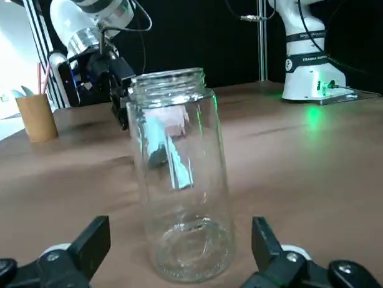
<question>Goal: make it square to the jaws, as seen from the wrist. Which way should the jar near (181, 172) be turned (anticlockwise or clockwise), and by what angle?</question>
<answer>turn it 6 degrees clockwise</answer>
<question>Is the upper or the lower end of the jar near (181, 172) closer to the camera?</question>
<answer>upper</answer>
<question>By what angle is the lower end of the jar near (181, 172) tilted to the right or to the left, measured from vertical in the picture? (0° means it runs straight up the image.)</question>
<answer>8 degrees right</answer>
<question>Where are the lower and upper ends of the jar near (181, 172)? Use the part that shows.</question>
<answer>(197, 282) and (167, 71)</answer>
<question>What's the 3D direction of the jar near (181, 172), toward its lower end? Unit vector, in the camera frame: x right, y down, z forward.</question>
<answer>x=0.12, y=0.96, z=0.27</answer>
